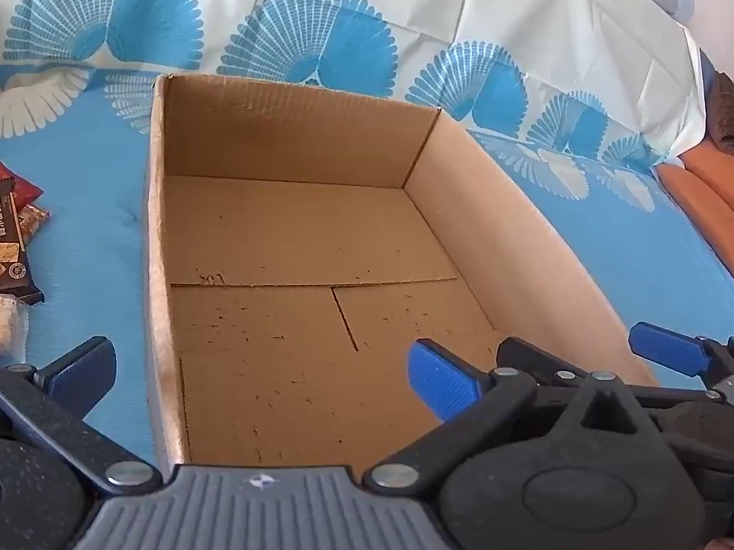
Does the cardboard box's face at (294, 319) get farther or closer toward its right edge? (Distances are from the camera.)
Farther.
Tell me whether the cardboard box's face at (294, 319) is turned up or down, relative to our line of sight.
Up.
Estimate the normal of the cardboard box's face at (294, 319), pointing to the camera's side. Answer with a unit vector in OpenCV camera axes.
[0.36, -0.64, -0.68]
